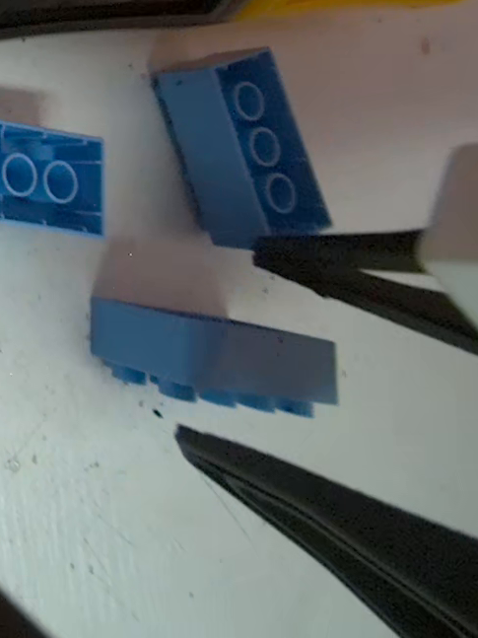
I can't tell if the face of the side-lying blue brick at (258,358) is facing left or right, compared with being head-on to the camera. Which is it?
right

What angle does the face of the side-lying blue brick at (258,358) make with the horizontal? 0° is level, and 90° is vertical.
1 degree

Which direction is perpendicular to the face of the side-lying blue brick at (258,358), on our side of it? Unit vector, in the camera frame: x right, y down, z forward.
(0.81, 0.10, -0.58)

